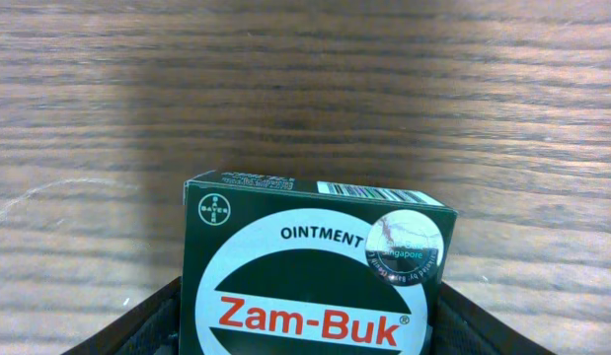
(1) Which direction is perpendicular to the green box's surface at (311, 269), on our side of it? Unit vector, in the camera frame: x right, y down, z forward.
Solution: x=0.02, y=0.11, z=-0.99
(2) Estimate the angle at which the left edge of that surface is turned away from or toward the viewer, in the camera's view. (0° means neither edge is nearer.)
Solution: 2 deg toward the viewer
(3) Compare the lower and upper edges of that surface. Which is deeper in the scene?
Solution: the lower edge
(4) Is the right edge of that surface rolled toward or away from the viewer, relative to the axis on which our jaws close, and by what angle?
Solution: 0 deg
